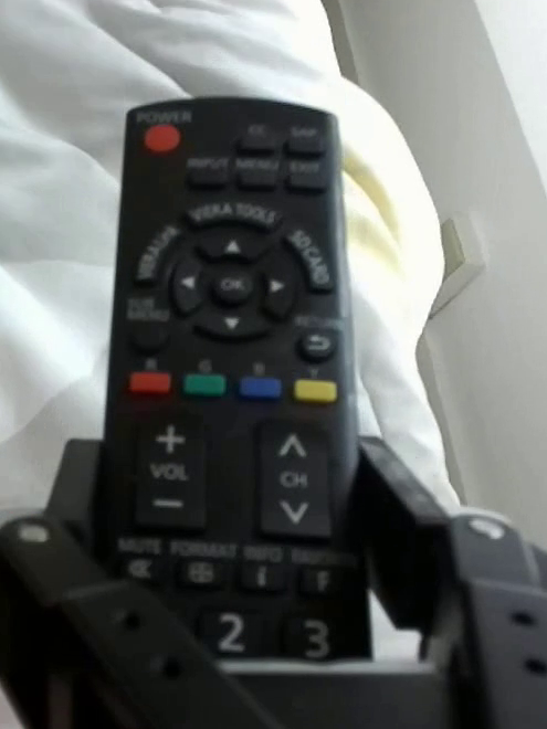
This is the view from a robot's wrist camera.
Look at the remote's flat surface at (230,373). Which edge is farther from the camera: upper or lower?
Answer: the upper edge
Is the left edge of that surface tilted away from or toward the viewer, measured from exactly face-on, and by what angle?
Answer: 5 degrees toward the viewer
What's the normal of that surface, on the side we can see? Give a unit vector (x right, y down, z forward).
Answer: [0.12, -0.43, -0.89]
